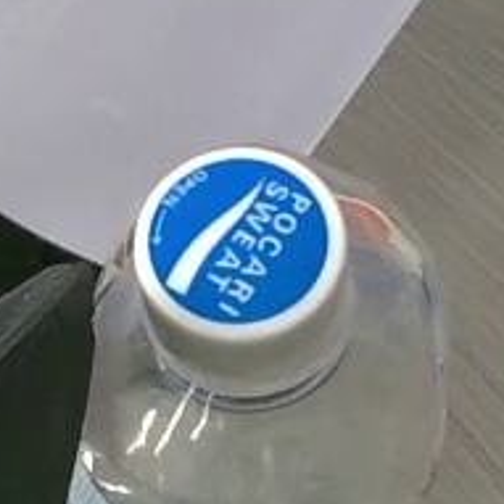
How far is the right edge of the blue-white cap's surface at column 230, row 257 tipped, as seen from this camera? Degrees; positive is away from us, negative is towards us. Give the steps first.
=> Normal (right, down, forward): [-0.07, -0.29, -0.95]
Result: -6
